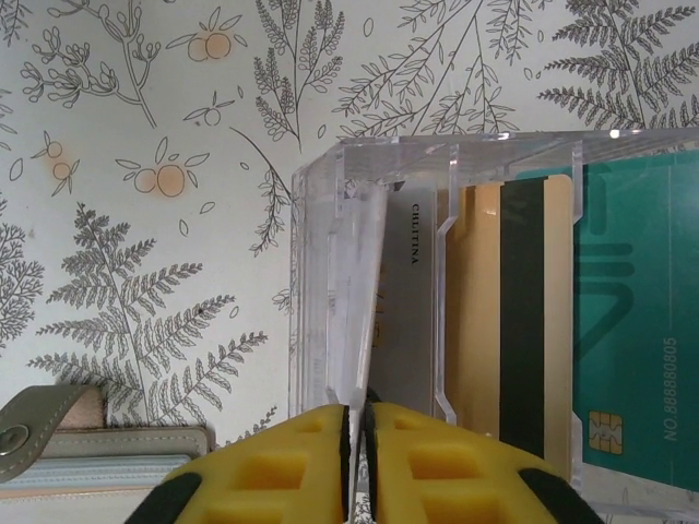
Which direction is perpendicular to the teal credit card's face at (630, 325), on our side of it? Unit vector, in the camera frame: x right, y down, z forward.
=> (-0.61, -0.02, -0.79)
